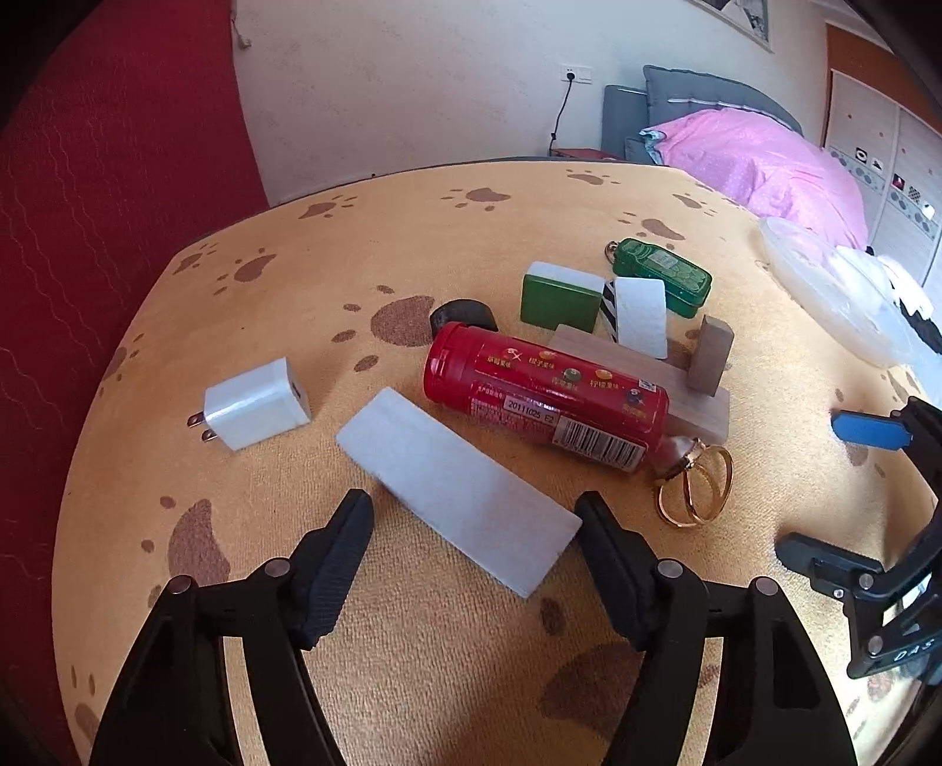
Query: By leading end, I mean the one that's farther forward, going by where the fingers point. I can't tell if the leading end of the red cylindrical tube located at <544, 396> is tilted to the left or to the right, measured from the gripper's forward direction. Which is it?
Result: To the left.
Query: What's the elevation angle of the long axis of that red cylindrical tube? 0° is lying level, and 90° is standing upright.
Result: 2°.
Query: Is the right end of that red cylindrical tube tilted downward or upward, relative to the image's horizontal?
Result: Downward.
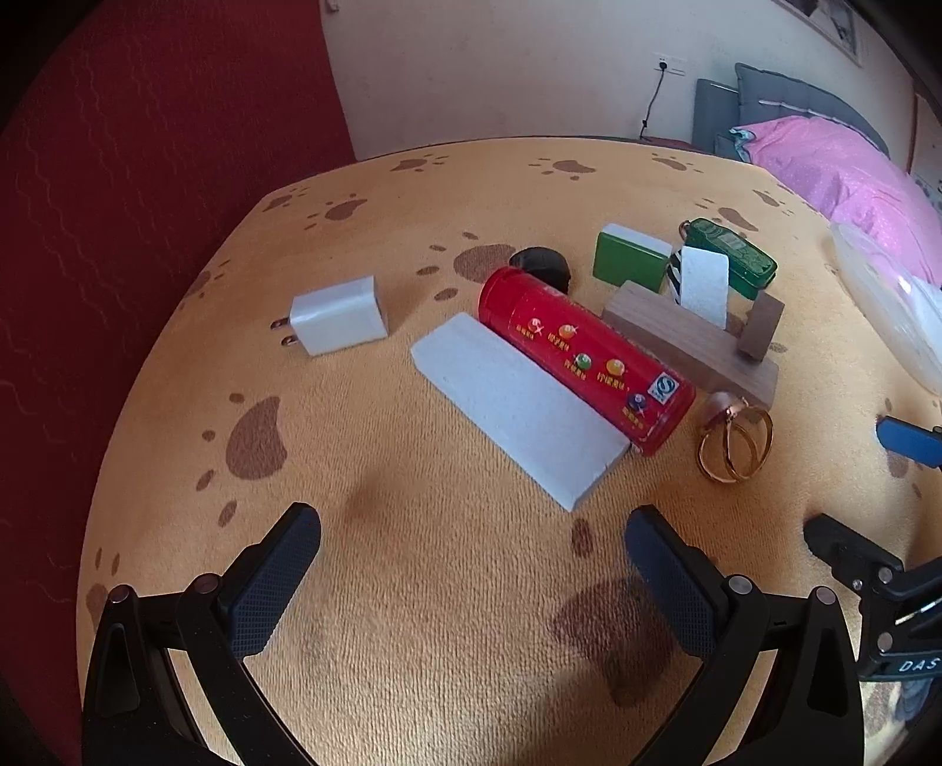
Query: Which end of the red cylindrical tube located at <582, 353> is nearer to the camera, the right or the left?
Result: The right end.
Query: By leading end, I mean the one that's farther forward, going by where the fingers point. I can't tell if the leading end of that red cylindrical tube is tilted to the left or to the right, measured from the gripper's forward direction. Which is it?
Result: To the left.
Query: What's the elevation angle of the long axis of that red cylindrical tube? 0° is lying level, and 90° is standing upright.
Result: 0°.
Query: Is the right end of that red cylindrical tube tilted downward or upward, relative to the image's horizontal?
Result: Downward.
